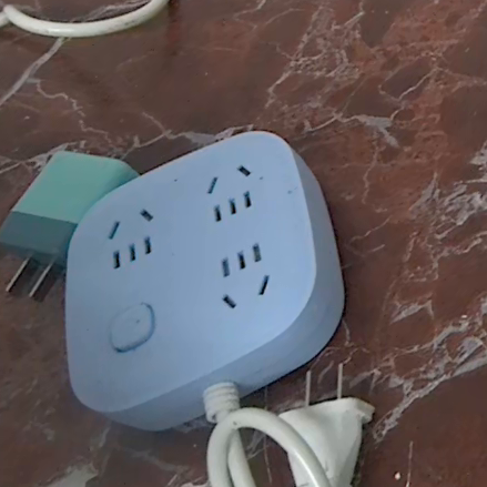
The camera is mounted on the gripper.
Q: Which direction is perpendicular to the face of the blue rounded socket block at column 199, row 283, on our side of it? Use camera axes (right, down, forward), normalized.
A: (-0.50, -0.45, -0.74)
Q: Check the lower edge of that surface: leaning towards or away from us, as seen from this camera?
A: towards us
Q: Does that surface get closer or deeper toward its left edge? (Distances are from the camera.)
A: deeper
